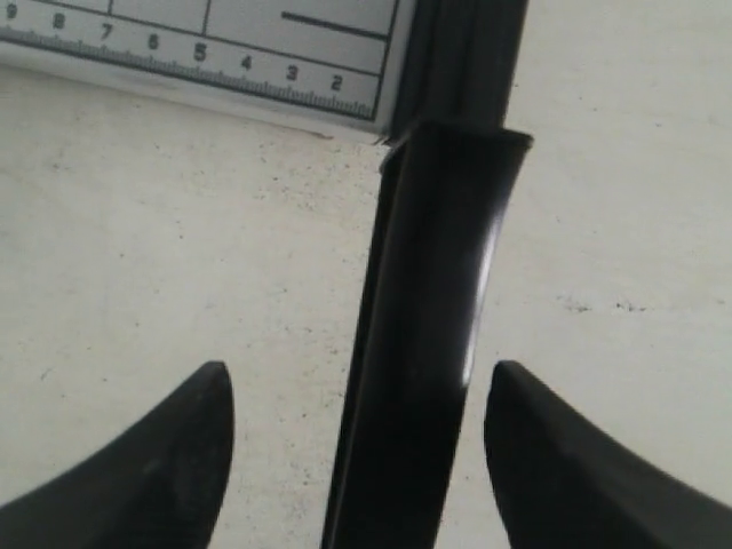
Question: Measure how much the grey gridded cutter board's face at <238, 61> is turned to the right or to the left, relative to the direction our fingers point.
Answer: 3° to the right.

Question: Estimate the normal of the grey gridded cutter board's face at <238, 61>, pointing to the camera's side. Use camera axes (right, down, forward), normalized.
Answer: (0.06, 0.17, -0.98)

